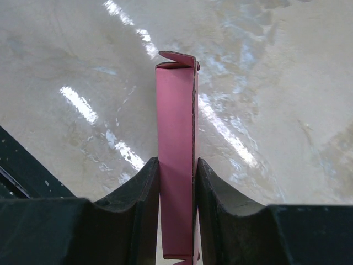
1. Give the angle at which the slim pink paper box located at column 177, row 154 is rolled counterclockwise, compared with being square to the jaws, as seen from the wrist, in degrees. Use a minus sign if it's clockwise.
2
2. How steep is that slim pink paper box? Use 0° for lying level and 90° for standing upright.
1°
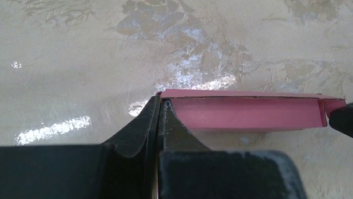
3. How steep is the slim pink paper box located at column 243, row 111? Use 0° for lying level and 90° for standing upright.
4°
